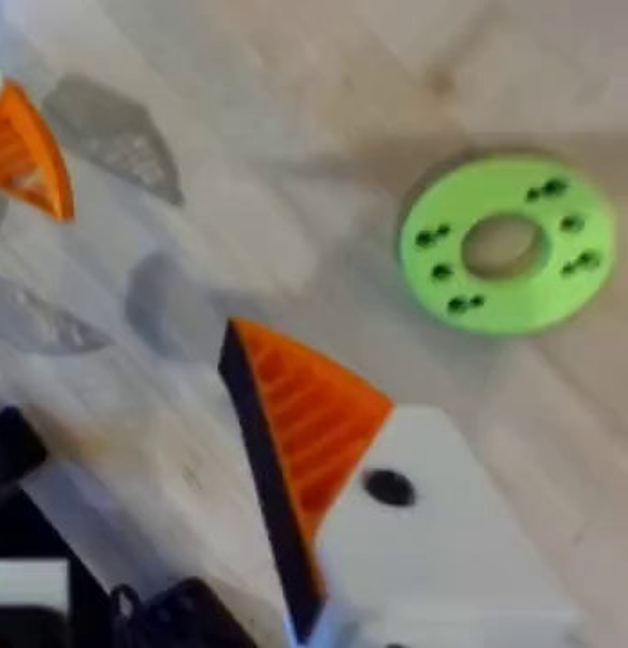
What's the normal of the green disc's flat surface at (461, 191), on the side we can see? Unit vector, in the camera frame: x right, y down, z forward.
(-0.04, 0.20, -0.98)
